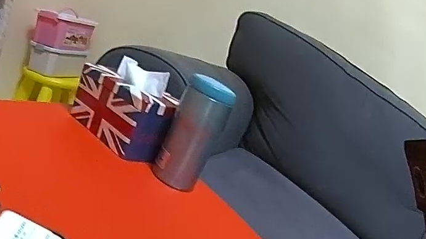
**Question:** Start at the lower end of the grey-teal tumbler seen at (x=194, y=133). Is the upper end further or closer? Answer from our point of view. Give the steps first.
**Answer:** Ends: upper (x=217, y=80); lower (x=169, y=185)
Axis, lower to upper (right, down, forward): [0.44, -0.88, -0.17]
Result: Closer

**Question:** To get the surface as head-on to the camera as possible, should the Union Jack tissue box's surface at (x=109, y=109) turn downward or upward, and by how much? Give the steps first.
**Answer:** Normal (right, down, forward): [-0.59, -0.12, -0.80]
Result: Turn it 8° downward

